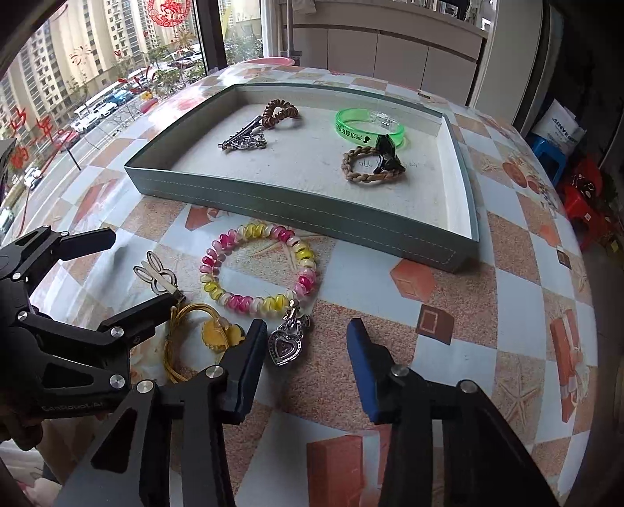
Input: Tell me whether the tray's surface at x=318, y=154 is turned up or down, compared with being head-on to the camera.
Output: Up
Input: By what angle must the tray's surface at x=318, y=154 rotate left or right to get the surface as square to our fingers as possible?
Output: Turn it 1° right
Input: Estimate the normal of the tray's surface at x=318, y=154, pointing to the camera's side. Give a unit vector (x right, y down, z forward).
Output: x=0.01, y=-0.55, z=-0.84
